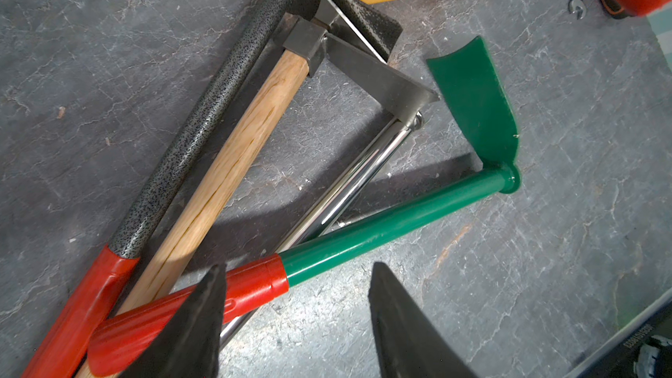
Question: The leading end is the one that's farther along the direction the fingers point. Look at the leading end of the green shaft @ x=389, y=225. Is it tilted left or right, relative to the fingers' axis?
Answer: right

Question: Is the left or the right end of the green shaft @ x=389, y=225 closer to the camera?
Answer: left

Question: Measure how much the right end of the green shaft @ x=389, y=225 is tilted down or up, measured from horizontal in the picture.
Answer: up by 24 deg

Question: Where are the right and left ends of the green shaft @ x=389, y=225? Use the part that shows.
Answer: x=510, y=170 and x=285, y=271

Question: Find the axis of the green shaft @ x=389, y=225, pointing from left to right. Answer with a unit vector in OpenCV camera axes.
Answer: [0.86, -0.30, 0.41]

